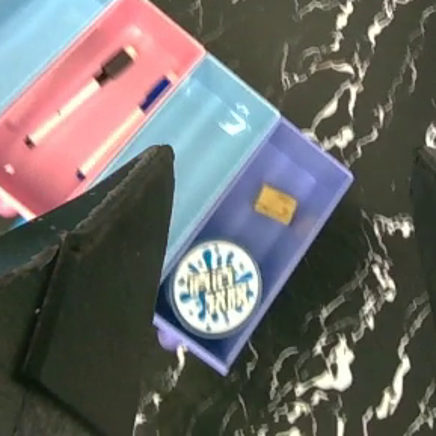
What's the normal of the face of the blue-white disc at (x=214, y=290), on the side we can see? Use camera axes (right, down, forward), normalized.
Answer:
[0.17, 0.00, -0.99]
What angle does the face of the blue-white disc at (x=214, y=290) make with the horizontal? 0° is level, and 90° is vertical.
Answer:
1°.
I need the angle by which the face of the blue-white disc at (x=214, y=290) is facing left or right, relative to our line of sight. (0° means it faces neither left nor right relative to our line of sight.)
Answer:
Right by 10°.
